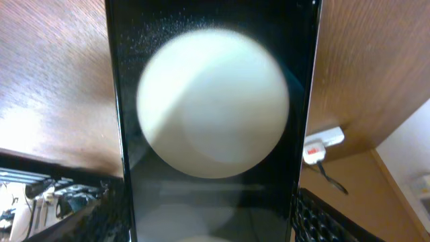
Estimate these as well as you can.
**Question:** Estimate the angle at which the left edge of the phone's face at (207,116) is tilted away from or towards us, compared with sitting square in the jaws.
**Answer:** towards us by 1°

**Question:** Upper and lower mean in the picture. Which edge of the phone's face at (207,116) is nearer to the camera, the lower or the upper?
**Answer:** the upper edge

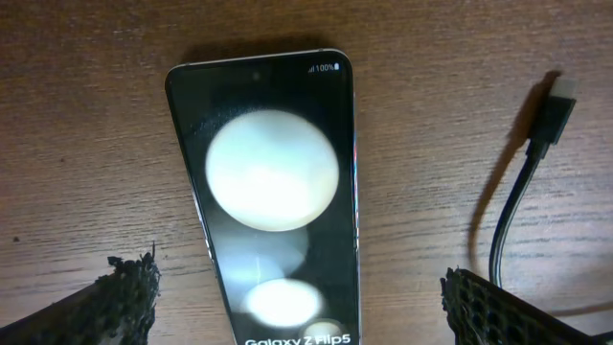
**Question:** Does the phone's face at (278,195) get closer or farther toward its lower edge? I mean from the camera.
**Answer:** farther

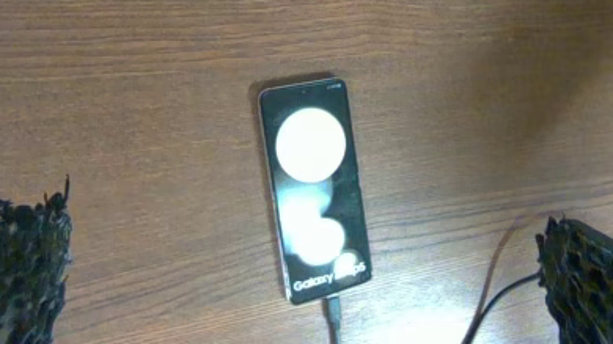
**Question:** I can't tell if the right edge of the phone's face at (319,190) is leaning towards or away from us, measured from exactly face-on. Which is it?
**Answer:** away from us

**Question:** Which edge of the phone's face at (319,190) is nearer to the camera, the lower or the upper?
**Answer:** the upper edge

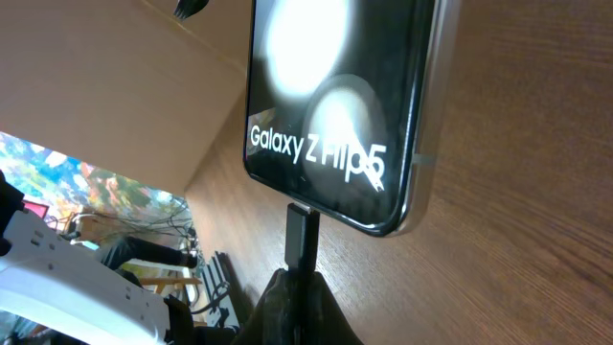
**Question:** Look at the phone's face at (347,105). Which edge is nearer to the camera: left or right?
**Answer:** the right edge

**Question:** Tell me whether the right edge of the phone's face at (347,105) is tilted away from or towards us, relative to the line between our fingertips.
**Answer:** towards us

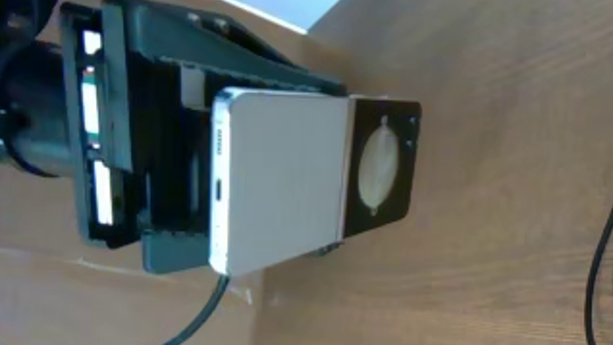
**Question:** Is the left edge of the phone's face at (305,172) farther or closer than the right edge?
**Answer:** closer

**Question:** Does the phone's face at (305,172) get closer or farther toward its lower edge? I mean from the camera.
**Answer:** farther

